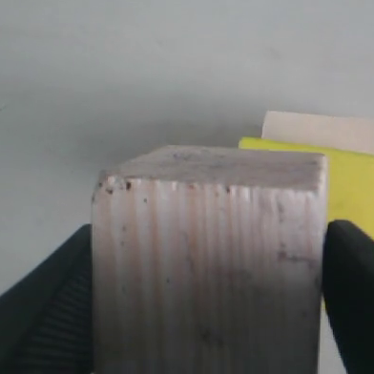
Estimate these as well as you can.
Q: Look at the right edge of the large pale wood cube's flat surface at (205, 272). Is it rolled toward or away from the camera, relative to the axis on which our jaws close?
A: Toward.
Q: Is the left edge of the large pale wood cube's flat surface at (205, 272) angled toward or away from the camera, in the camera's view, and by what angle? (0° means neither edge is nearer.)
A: 14° away.
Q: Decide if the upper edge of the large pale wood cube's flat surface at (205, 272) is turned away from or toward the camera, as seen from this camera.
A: Toward.
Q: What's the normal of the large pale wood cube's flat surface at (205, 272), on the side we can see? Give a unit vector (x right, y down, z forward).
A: (-0.26, 0.23, -0.94)
